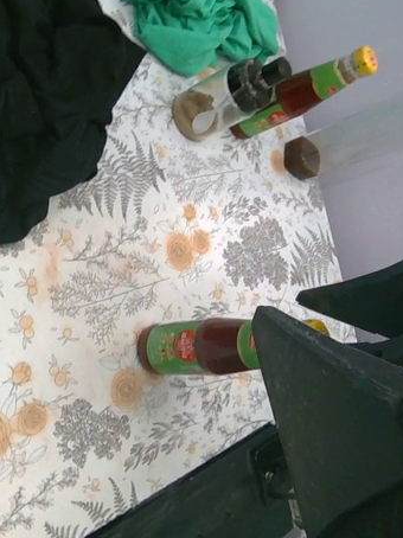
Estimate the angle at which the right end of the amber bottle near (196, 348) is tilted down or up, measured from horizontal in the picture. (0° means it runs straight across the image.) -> Up by 2°.
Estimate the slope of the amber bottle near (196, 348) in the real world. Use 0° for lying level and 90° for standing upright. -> 87°.
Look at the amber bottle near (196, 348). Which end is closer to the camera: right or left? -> Right.
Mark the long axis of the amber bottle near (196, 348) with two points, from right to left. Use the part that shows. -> (257, 346) and (138, 350)
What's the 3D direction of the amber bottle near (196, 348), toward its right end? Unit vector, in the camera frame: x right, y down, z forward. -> (0.76, -0.15, -0.63)
